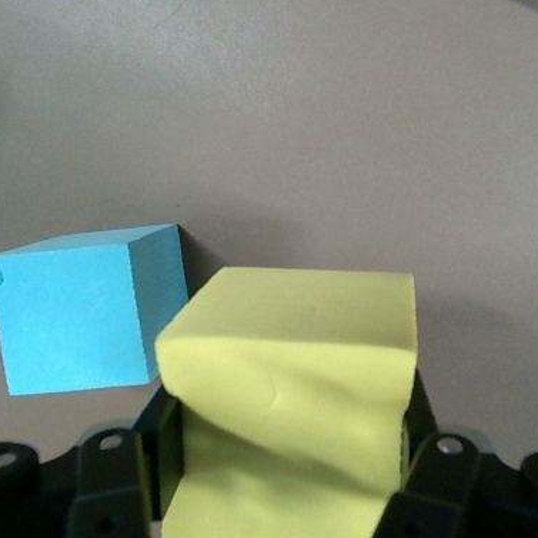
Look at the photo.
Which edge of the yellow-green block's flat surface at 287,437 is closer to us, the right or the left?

the right edge

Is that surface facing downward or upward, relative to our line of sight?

downward

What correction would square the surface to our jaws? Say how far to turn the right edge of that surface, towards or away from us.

turn it away from us by 5°

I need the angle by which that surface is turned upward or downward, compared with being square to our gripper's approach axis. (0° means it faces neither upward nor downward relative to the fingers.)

downward by 3°

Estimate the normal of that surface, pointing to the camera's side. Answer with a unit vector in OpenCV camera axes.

[-0.19, 0.26, -0.95]

